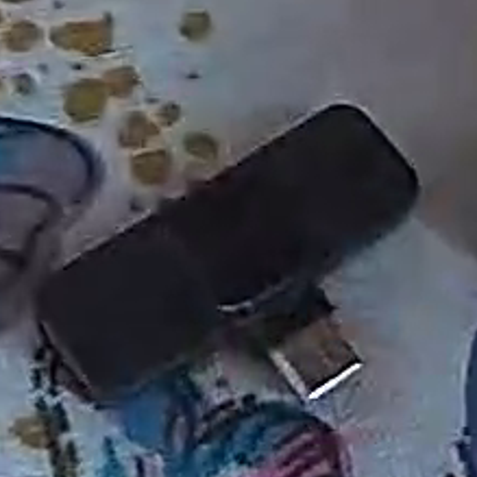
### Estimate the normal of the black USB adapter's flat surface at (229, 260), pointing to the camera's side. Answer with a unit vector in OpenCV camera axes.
x=0.20, y=-0.33, z=-0.92

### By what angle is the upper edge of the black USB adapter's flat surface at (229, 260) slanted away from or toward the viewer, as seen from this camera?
Away from the viewer by 19°

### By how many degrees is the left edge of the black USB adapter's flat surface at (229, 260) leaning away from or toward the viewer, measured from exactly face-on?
Toward the viewer by 12°

